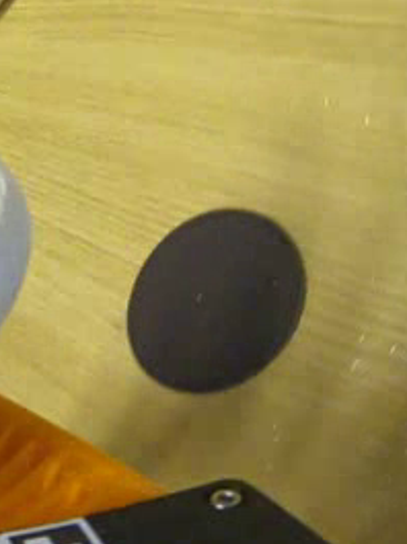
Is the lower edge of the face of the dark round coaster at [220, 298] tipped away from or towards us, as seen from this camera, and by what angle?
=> Towards by 9 degrees.
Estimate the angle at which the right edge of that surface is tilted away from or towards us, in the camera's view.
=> Towards by 27 degrees.
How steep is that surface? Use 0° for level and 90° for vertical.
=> 1 degree.
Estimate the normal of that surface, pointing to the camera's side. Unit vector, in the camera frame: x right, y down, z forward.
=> (-0.47, -0.17, -0.87)
